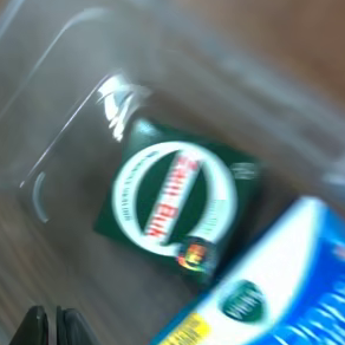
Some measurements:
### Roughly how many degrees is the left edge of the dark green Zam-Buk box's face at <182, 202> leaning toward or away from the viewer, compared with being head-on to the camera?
away by 3°

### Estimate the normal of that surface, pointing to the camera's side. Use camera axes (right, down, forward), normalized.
x=-0.08, y=-0.05, z=-1.00

